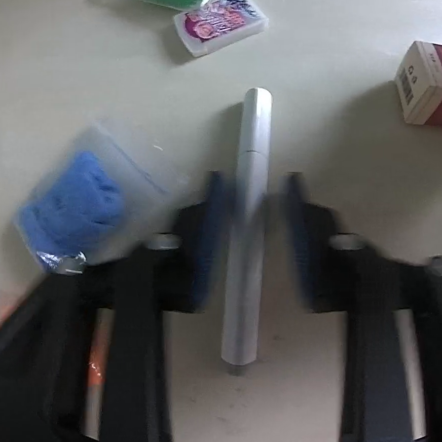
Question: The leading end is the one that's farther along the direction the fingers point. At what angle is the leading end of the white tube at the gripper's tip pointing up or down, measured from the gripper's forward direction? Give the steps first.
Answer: Ends: upper 260,87; lower 236,366
Axis, lower to upper (right, down, forward): (0.11, -0.99, 0.12)
Fingers: (0.08, -0.58, 0.81)
Result: up by 48 deg

